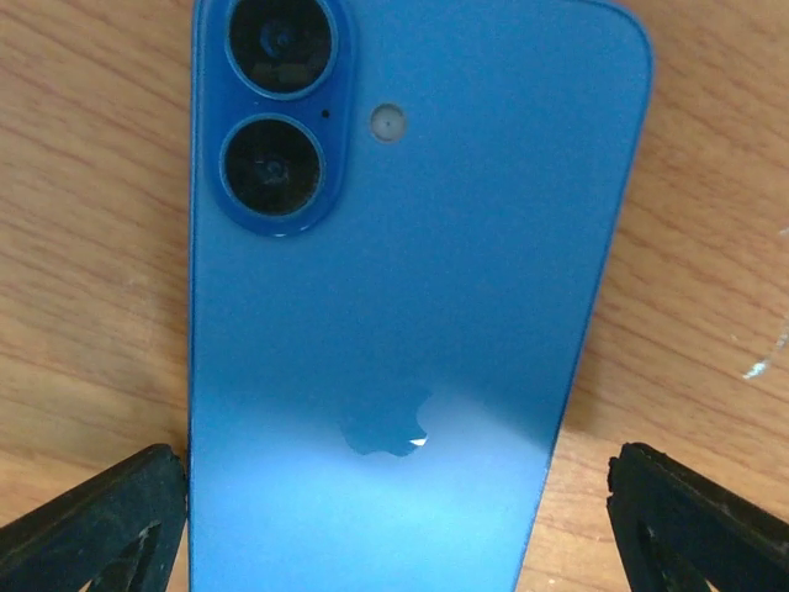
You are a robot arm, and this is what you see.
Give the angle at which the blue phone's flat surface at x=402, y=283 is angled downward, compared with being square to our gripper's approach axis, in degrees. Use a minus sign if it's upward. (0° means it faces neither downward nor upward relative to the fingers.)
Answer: -5
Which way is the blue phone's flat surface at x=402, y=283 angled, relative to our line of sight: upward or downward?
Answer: down
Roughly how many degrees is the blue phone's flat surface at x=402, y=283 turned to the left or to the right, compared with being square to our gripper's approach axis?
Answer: right by 5 degrees
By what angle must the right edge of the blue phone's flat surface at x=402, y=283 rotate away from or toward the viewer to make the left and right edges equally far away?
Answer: turn it toward the viewer by 6 degrees
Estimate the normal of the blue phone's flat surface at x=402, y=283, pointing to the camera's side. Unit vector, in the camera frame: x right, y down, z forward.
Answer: [0.09, 0.33, -0.94]
